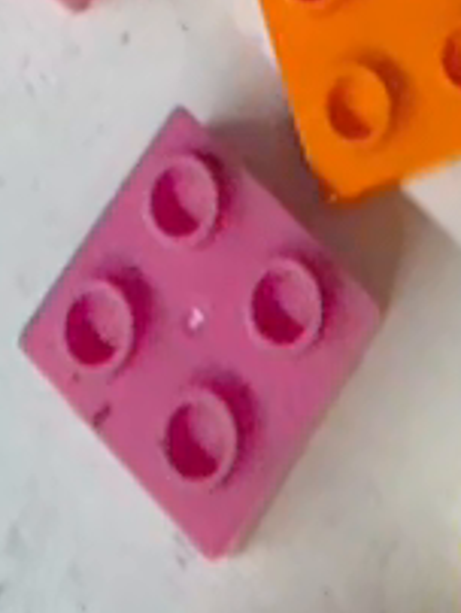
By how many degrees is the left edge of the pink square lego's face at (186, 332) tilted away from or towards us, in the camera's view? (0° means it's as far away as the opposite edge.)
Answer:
away by 8 degrees
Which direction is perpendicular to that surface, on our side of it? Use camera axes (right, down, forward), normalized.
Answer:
(-0.11, -0.05, -0.99)
